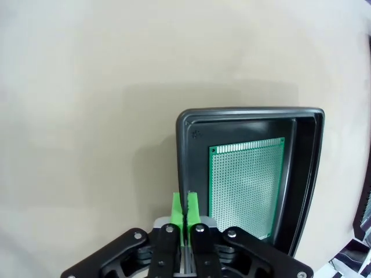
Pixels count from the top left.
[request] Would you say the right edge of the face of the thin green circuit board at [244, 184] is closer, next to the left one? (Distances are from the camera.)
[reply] no
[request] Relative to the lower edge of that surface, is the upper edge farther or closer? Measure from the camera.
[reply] closer
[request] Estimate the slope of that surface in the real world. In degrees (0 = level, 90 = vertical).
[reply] 2 degrees
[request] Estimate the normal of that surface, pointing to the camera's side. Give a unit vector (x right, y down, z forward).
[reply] [0.31, 0.20, -0.93]
